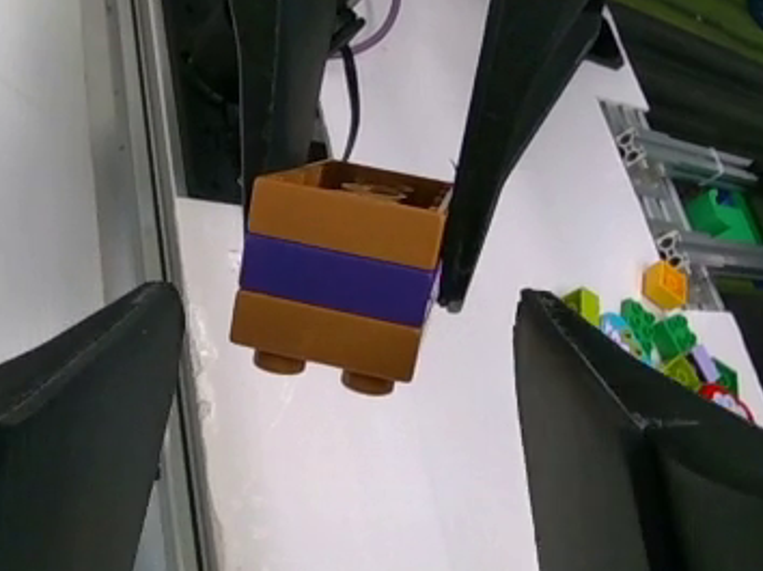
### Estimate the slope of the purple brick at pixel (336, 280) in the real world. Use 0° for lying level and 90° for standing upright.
32 degrees

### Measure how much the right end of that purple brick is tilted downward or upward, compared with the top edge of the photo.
downward by 12 degrees

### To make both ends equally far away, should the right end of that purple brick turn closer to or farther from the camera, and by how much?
turn it farther from the camera by 8 degrees

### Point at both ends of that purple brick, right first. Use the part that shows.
(430, 301) and (241, 259)

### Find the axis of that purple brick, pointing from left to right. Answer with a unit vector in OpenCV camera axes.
[0.97, 0.21, -0.08]

